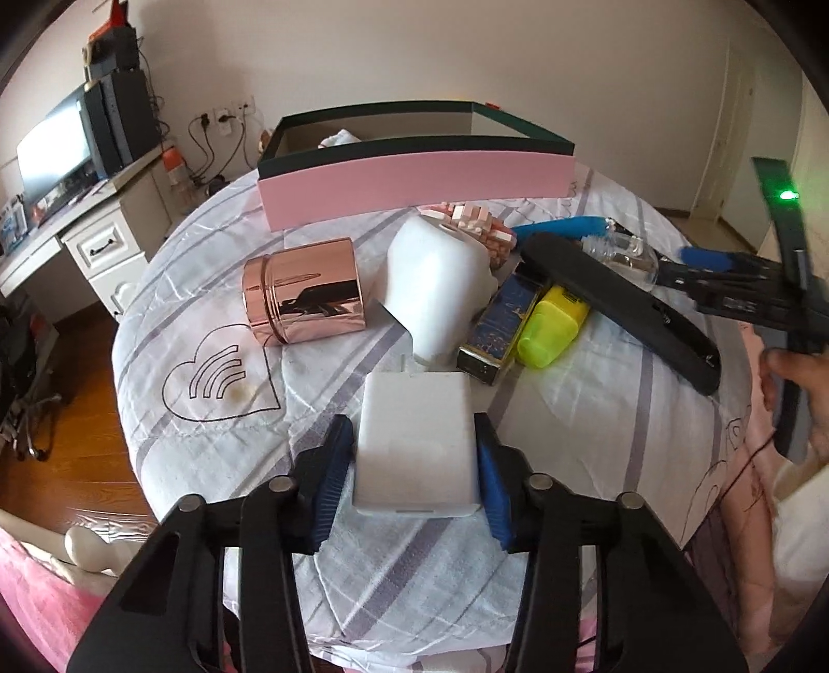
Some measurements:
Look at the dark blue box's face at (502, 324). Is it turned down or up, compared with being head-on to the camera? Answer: up
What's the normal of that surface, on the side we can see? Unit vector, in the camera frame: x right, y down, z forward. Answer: x=0.03, y=-0.65, z=-0.76
